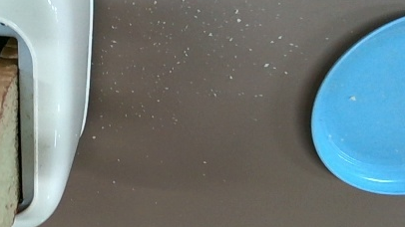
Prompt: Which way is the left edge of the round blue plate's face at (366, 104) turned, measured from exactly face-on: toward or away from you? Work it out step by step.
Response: Normal (right, down, forward): x=0.20, y=0.40, z=-0.89
Result: toward me

